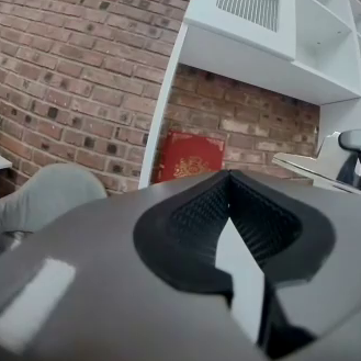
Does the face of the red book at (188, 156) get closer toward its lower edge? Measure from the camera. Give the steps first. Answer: Normal (right, down, forward): [0.08, 0.32, -0.94]
Result: No.
